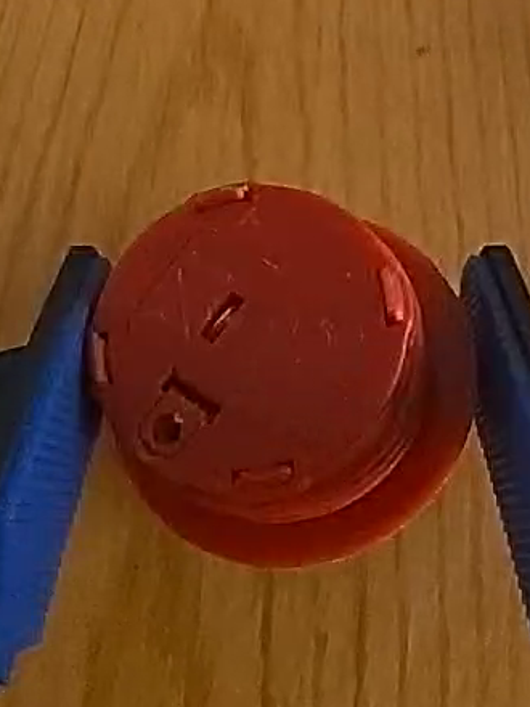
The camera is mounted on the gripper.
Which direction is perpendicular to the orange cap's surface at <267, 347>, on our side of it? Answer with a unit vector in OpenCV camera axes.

[-0.09, -0.26, -0.96]

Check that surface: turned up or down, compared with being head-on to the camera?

up

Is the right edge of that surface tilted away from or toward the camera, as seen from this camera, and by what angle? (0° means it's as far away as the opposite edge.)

5 degrees toward the camera

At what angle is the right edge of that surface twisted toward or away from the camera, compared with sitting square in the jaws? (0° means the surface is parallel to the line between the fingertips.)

5 degrees toward the camera

